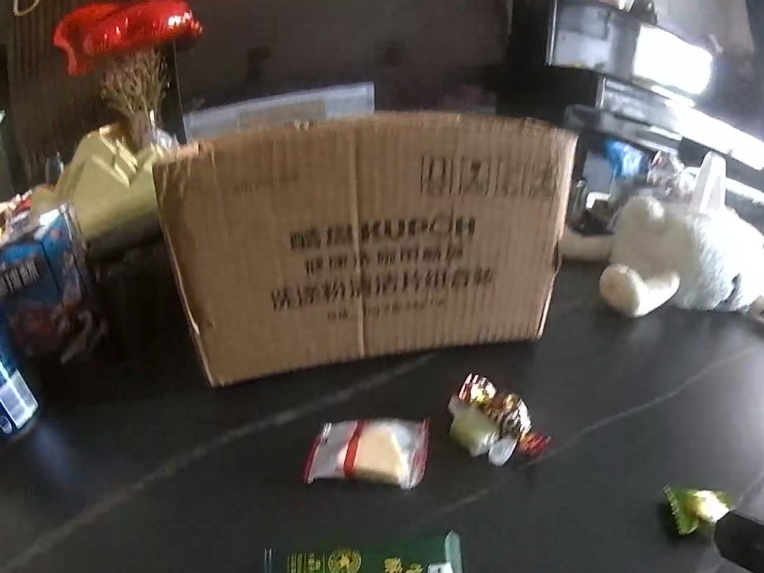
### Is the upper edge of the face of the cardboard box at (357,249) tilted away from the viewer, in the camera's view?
nope

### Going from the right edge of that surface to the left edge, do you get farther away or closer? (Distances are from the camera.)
closer

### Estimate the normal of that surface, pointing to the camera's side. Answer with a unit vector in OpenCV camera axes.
[0.19, 0.43, -0.88]

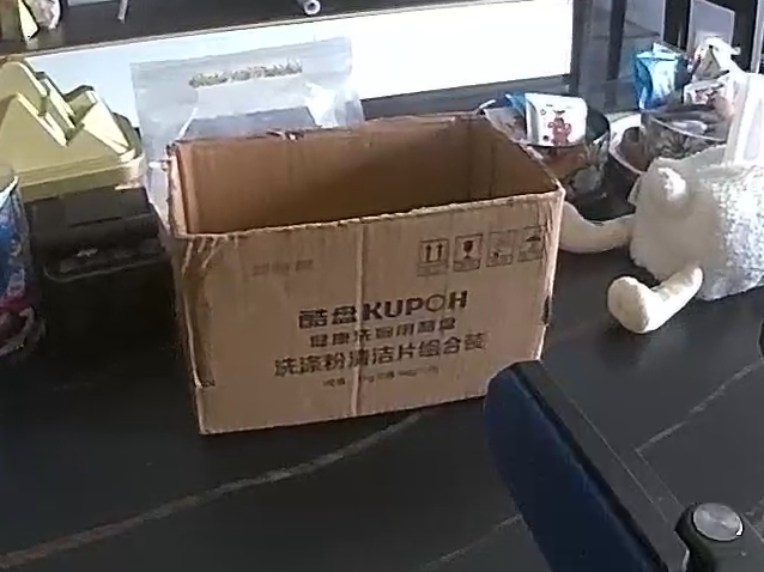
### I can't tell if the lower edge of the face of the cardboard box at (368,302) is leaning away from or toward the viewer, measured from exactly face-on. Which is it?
away

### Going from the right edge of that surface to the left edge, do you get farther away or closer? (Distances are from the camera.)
closer

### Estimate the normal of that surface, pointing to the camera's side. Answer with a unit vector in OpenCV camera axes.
[0.24, 0.54, -0.80]

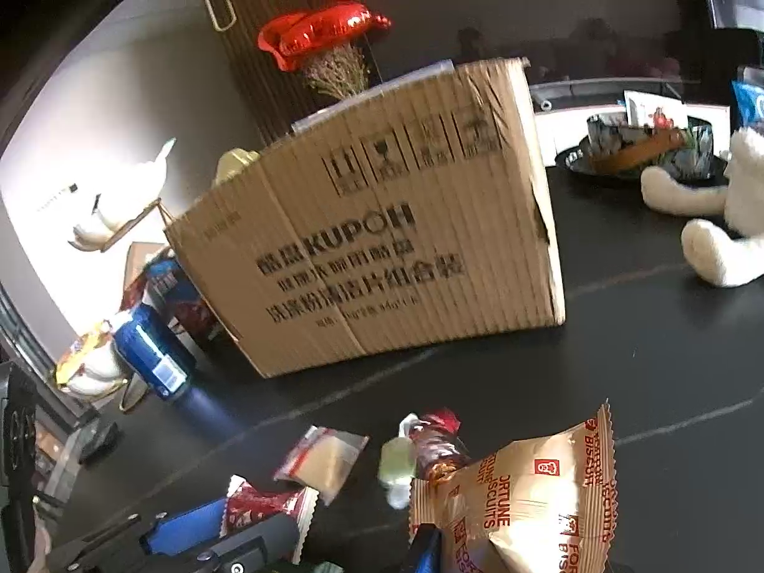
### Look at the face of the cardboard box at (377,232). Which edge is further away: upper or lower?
lower

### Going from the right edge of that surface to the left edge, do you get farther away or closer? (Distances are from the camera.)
farther away

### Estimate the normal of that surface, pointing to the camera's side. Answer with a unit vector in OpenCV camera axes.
[-0.27, 0.55, -0.79]

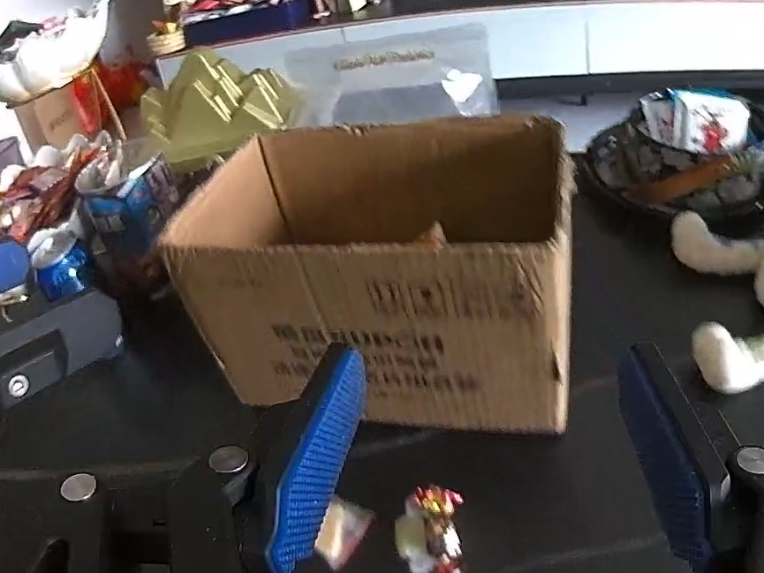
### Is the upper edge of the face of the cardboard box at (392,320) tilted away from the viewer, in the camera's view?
nope

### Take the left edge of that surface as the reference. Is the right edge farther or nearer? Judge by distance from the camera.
nearer

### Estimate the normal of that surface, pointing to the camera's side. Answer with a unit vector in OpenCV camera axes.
[-0.27, 0.67, -0.69]

